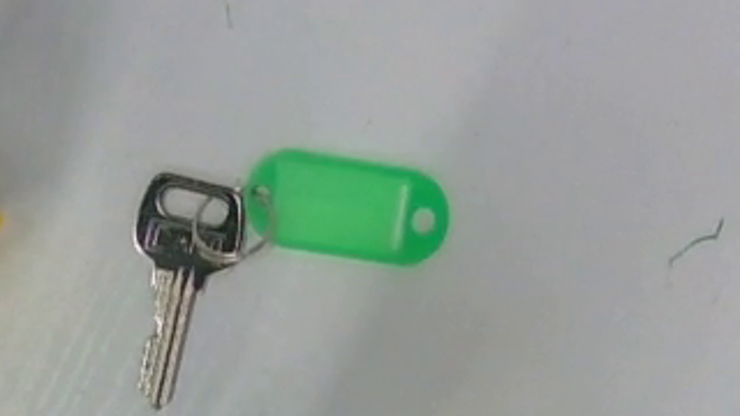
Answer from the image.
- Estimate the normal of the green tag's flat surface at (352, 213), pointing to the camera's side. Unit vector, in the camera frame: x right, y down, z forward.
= [0.29, -0.10, -0.95]
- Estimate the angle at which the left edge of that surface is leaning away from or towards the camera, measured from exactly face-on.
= 16 degrees towards
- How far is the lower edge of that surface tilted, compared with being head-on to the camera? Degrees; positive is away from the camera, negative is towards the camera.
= -5
